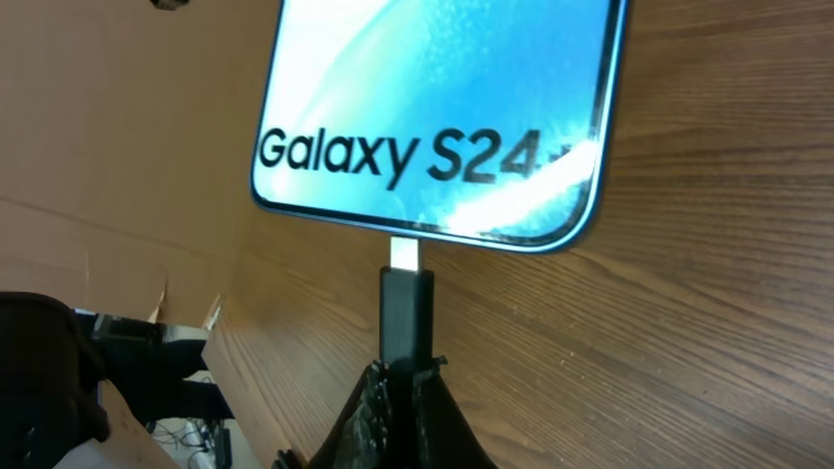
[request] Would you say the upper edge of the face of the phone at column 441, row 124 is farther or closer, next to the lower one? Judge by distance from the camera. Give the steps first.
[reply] Normal (right, down, forward): (-0.47, -0.10, -0.88)
Result: farther
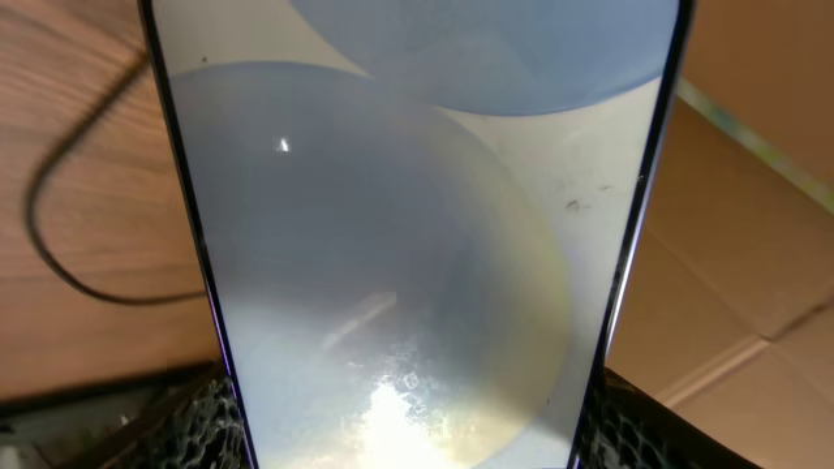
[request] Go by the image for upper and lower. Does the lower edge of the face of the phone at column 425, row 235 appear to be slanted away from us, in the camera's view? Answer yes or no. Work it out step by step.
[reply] Normal (right, down, forward): (-0.06, 0.40, -0.91)
Result: yes
